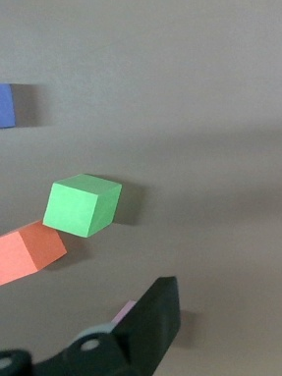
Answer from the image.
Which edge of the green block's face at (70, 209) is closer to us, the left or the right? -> Right
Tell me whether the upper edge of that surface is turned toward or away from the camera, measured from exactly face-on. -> Toward
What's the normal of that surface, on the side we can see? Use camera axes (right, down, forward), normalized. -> x=-0.41, y=0.29, z=-0.87
